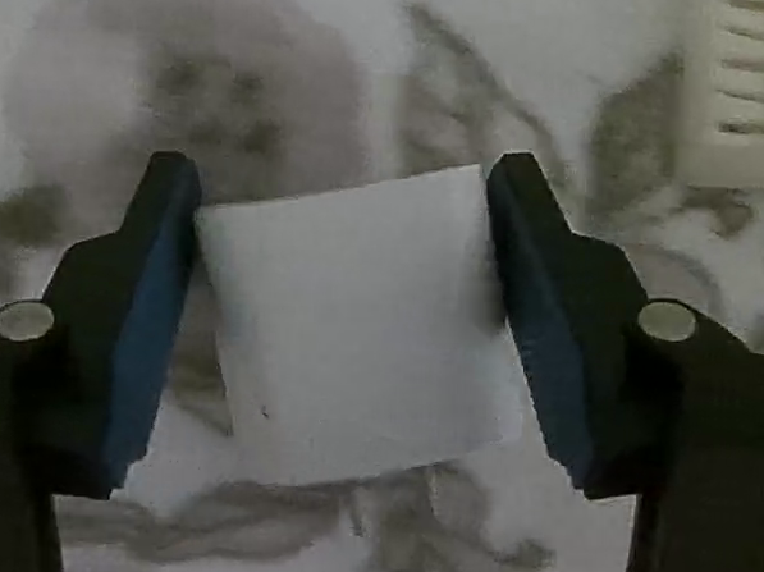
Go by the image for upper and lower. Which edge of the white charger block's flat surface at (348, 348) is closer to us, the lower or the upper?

Upper

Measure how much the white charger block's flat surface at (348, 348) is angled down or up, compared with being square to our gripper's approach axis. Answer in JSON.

{"direction": "up", "degrees": 20}

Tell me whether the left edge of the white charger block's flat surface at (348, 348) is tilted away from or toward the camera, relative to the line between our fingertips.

Away

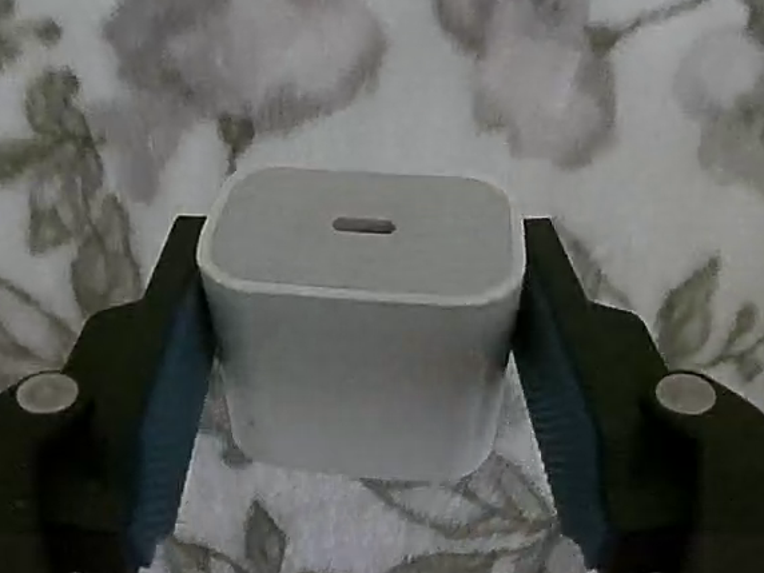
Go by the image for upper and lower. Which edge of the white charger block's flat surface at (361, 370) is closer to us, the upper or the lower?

Upper

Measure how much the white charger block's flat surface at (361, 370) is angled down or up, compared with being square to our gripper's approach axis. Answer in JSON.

{"direction": "down", "degrees": 12}

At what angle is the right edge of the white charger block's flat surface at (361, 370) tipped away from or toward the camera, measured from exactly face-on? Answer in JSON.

{"direction": "toward", "degrees": 6}

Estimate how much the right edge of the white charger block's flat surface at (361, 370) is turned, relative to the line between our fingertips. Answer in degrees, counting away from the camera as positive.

-4

